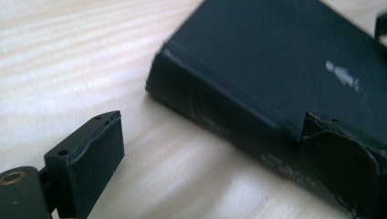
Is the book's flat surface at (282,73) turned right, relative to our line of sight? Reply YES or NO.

YES

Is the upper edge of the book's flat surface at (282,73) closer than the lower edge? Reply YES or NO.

NO

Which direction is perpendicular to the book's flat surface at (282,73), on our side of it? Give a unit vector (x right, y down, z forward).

[0.29, -0.39, -0.87]

